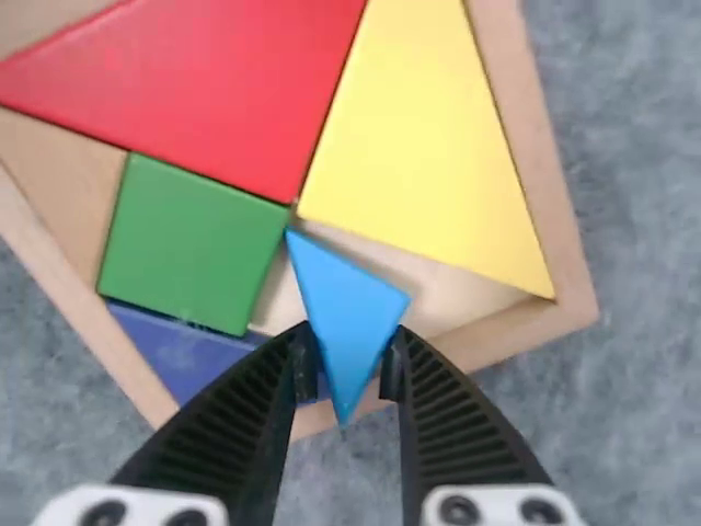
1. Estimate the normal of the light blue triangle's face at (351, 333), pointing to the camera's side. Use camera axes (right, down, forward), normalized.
x=-0.02, y=0.17, z=-0.99
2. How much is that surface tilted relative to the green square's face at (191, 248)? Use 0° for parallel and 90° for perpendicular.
14 deg.
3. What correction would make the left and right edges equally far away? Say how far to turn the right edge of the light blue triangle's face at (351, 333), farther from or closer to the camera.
Turn it farther from the camera by 1 deg.
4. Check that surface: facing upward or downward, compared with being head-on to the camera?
Downward.
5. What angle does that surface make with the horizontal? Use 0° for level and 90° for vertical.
13 deg.
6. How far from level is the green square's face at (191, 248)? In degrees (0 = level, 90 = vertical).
0 deg.
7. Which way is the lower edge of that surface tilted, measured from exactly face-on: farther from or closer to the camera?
Farther from the camera.
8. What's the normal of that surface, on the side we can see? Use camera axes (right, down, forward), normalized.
x=0.06, y=0.38, z=-0.92
